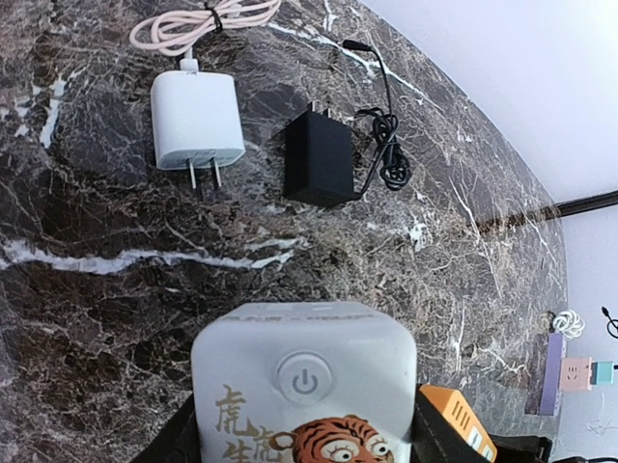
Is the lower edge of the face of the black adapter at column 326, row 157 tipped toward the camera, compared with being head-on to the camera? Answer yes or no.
yes

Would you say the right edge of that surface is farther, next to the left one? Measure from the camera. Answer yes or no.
yes

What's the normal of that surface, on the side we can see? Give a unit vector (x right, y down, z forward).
[0.57, -0.17, -0.81]

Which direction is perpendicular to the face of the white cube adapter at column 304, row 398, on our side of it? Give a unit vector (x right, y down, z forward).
[0.05, -0.11, -0.99]

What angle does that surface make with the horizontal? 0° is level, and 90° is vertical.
34°

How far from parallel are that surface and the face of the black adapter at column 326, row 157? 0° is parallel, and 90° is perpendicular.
32°

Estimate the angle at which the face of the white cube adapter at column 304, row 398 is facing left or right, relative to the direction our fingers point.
3° right

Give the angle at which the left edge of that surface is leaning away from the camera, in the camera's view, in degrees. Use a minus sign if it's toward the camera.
-2

